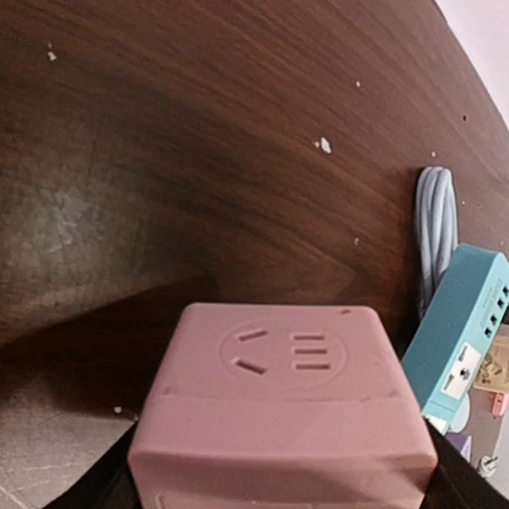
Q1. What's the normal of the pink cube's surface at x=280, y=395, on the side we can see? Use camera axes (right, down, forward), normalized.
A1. (0.01, -0.92, -0.39)

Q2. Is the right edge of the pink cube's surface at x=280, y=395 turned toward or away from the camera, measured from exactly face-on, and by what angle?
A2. away by 3°

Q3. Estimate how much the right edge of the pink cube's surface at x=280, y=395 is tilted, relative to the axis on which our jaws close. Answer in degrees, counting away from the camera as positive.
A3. 2

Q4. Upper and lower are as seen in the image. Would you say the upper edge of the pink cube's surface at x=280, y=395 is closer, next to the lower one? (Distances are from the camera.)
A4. nope

